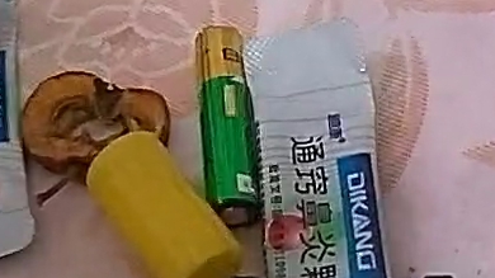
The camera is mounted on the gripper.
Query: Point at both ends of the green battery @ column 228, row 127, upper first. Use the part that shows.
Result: column 217, row 25 and column 239, row 229
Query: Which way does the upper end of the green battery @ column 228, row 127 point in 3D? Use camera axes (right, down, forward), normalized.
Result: x=-0.10, y=-0.83, z=0.55
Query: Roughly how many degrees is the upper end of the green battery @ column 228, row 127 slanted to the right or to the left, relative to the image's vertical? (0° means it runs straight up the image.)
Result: 6° to the left
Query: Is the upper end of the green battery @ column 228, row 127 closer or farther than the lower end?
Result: Farther
